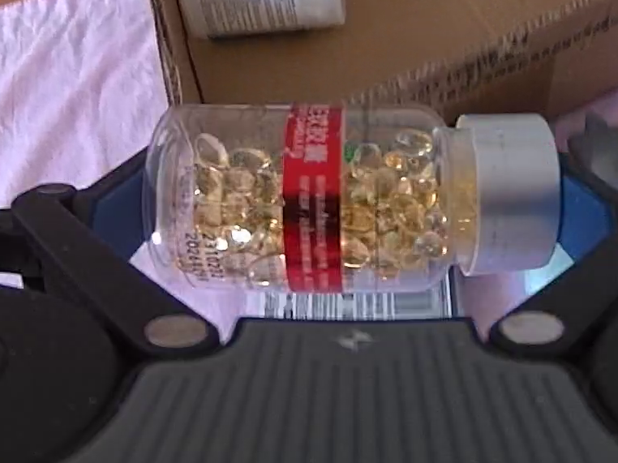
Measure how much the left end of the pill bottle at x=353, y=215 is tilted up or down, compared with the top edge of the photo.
1° down

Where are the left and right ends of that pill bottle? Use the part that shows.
x=144, y=211 and x=561, y=202

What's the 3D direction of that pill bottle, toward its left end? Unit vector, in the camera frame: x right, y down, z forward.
x=-1.00, y=0.01, z=0.03

